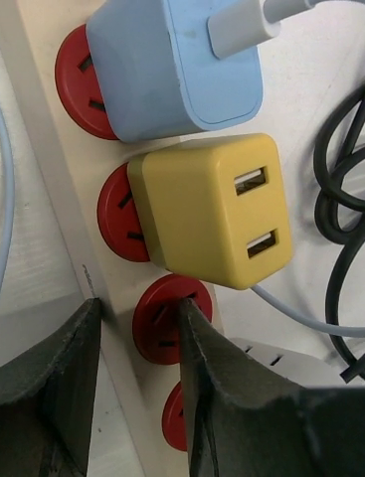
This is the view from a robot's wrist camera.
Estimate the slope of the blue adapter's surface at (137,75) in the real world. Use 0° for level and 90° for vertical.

82 degrees.

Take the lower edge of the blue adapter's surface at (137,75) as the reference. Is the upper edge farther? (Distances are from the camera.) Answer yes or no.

No.

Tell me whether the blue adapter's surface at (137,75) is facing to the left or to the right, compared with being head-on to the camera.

Left.

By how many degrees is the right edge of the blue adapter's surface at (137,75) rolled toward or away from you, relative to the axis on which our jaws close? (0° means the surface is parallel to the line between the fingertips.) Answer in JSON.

{"direction": "toward", "degrees": 47}

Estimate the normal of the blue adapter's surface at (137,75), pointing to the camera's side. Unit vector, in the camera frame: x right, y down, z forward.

x=-0.69, y=0.36, z=-0.62

